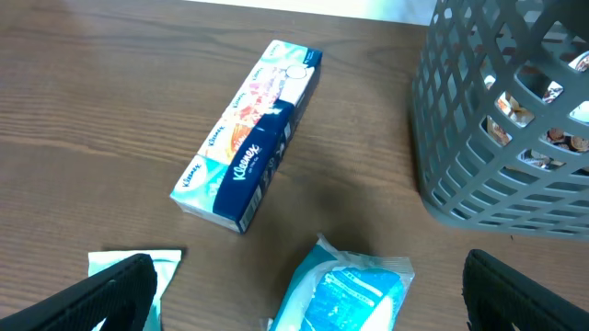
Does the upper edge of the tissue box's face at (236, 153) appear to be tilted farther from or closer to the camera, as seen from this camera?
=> farther
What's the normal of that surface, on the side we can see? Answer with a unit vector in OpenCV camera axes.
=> x=0.03, y=-0.49, z=-0.87
